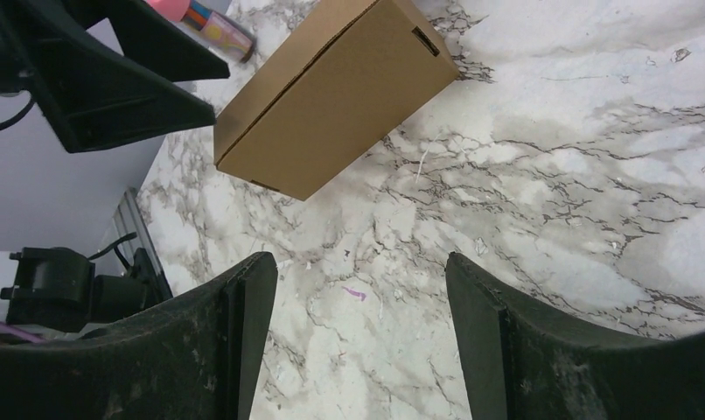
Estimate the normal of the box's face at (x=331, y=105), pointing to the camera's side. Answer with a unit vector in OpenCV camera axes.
(0.23, 0.81, -0.53)
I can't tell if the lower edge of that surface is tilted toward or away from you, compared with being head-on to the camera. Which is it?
Away
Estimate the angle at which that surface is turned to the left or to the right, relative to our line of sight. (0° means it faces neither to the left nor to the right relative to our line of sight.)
Right by 15°
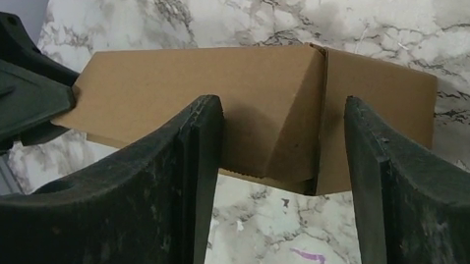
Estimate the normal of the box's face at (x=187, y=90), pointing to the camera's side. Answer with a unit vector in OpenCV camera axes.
(-0.67, -0.39, -0.64)
